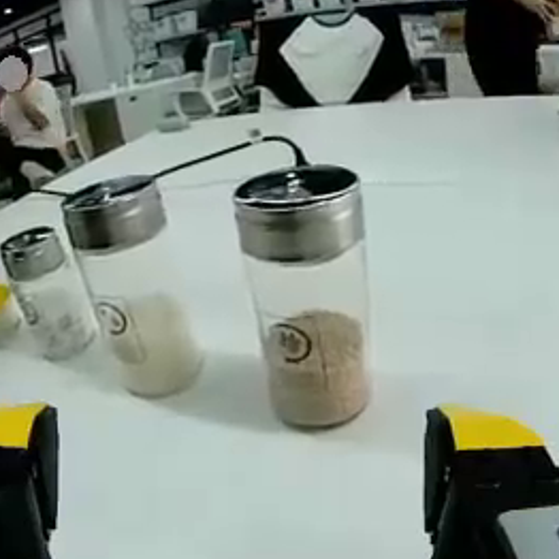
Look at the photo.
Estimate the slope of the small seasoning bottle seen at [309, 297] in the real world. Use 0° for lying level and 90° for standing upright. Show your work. Ends: lower [320, 426]; upper [295, 167]
Axis, upper to lower (right, down, forward): [0.11, 0.87, 0.47]
Up: [-0.14, -0.86, -0.49]
Result: 88 deg
